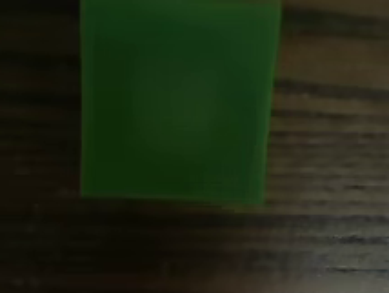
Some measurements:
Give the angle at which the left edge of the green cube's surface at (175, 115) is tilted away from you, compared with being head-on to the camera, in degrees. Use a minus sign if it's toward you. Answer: -3
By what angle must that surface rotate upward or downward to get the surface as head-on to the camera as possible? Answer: 0°
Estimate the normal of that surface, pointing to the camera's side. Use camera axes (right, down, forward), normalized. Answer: (0.08, 0.05, -1.00)
